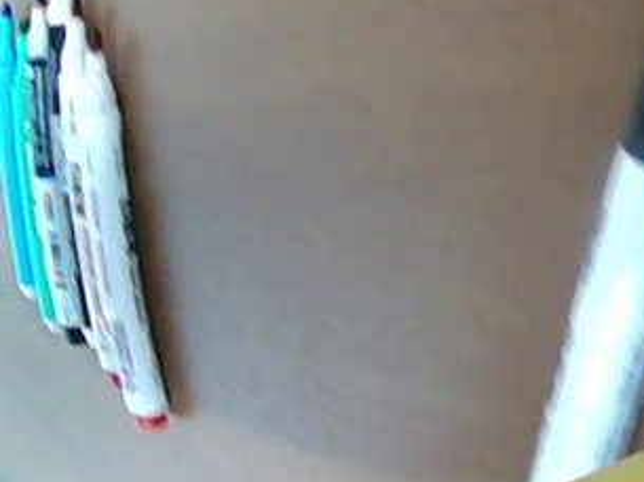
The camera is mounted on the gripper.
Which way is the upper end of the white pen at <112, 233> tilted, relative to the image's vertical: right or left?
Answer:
Left
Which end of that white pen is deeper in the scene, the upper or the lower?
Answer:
Lower
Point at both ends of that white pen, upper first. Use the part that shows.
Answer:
<95, 32> and <154, 430>
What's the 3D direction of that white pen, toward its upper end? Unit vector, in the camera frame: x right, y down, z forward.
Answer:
(-0.09, -0.97, -0.21)
